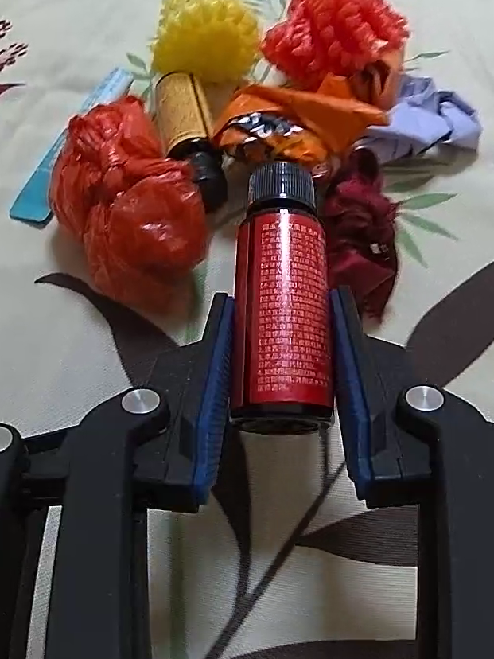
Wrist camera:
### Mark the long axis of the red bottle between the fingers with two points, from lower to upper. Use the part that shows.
(281,433) and (283,161)

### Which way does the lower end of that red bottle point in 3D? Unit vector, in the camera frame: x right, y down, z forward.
x=-0.05, y=0.92, z=-0.39

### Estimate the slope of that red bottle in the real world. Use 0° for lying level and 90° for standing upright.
3°

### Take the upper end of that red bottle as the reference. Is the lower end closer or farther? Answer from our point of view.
closer

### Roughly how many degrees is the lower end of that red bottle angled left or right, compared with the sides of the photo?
1° left

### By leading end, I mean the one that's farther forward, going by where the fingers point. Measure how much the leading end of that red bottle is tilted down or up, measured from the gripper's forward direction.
35° up

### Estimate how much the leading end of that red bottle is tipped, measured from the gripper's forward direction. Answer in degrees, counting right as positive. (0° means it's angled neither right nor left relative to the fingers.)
1

